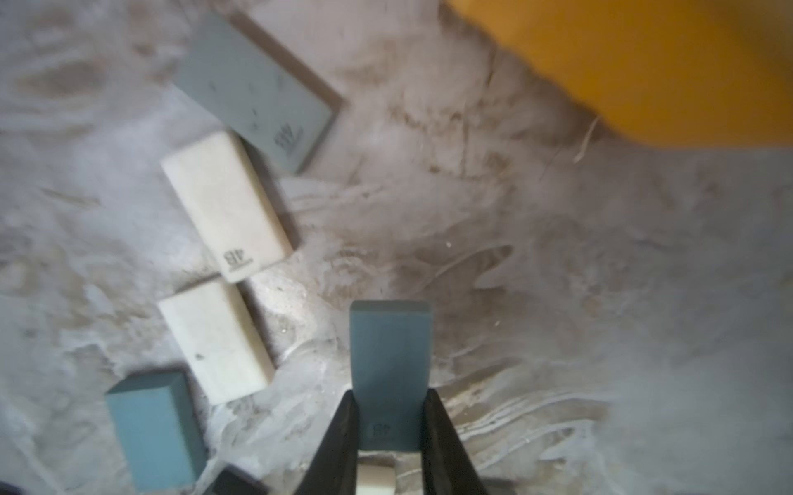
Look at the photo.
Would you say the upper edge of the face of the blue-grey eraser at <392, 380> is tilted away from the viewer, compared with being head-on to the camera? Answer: No
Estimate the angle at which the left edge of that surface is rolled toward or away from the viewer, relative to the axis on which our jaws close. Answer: 0 deg
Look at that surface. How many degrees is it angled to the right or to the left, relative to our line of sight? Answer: 1 deg left
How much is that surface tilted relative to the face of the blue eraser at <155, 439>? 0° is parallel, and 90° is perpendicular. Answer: 5 deg
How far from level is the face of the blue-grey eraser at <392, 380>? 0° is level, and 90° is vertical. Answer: 5 deg
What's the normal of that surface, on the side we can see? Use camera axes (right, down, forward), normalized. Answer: [0.01, 0.20, -0.98]
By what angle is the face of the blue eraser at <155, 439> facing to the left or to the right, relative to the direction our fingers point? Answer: 4 deg right
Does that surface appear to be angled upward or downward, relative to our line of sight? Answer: Down
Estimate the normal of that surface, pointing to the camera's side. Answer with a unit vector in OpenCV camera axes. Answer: [0.09, 0.21, -0.97]
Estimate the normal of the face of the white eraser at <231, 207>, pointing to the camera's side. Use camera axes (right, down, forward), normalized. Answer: [0.06, 0.21, -0.98]
